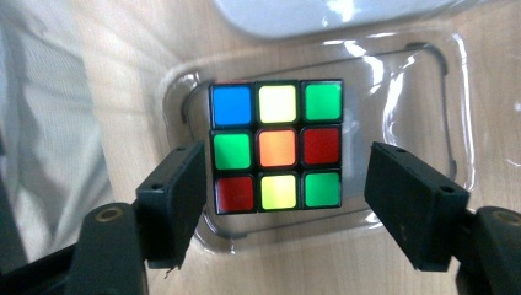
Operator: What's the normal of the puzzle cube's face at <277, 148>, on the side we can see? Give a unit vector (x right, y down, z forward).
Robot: [-0.01, 0.12, -0.99]
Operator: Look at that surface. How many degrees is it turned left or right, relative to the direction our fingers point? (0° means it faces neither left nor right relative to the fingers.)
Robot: 1° left.
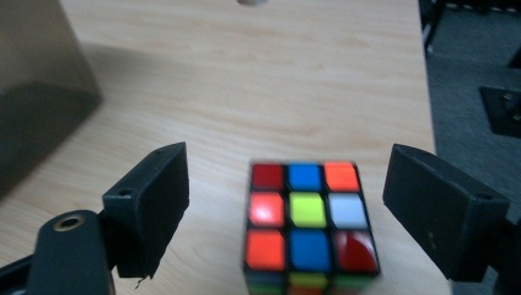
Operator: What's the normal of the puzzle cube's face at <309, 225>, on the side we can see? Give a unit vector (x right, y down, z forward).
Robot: [-0.02, -0.65, -0.76]
